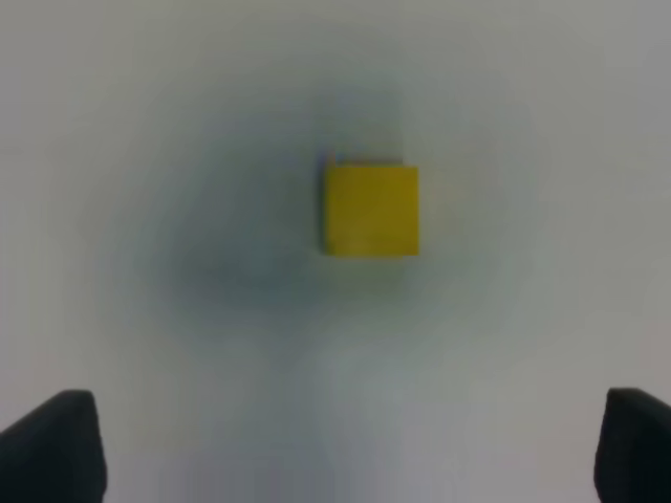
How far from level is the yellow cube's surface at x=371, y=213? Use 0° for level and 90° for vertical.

1 degree

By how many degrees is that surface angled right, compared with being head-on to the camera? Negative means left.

5

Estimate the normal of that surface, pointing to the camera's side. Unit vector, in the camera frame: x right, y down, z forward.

x=0.04, y=0.01, z=-1.00

